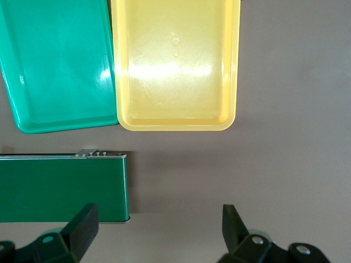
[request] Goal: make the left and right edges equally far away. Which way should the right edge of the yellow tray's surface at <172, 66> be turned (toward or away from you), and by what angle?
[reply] turn it away from me by 1 deg
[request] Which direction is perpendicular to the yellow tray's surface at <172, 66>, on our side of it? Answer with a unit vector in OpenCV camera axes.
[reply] (-0.01, 0.19, -0.98)
